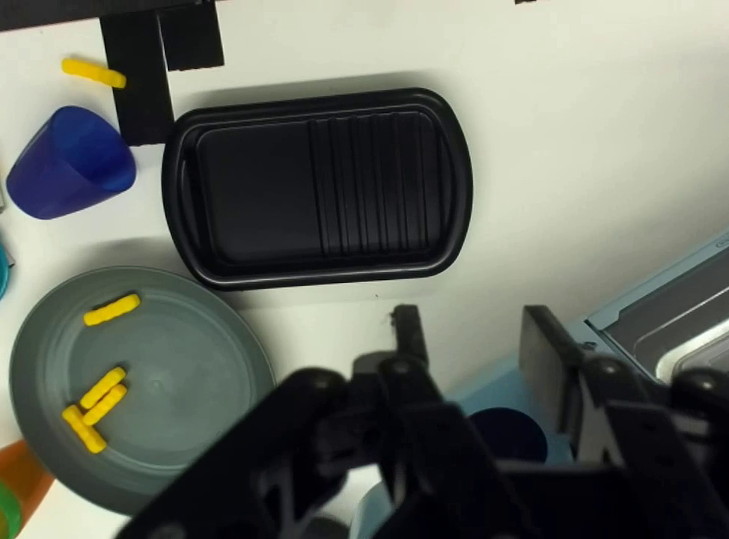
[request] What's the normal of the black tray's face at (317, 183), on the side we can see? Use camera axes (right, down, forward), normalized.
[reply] x=-0.07, y=0.28, z=-0.96
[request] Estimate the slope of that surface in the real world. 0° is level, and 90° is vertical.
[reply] 1 degree.
